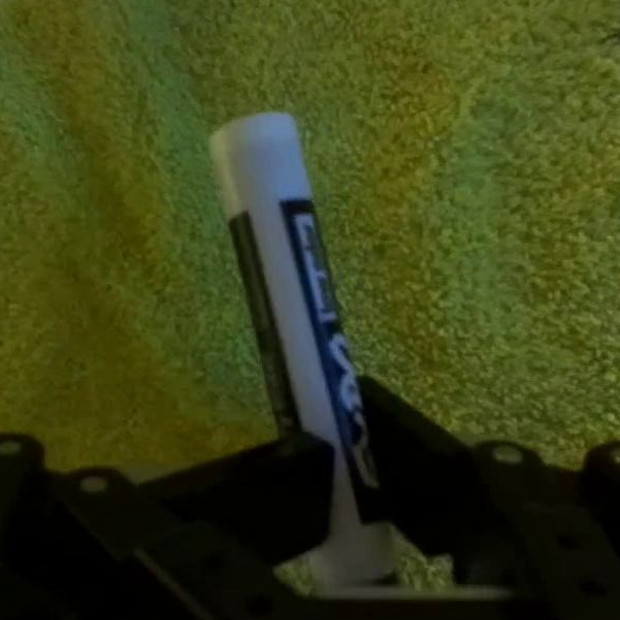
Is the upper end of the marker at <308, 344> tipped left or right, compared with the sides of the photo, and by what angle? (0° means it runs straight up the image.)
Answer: 16 deg left
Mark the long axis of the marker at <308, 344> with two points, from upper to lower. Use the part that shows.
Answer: <242, 118> and <378, 583>
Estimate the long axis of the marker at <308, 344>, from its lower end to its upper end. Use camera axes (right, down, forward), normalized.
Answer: x=-0.28, y=-0.96, z=0.03
